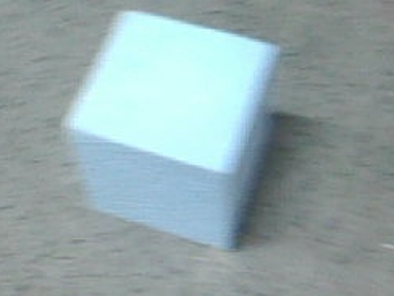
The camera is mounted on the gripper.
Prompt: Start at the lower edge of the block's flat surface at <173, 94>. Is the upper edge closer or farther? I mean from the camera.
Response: farther

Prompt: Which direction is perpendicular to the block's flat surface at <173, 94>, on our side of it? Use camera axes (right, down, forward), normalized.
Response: x=0.00, y=-0.56, z=-0.83

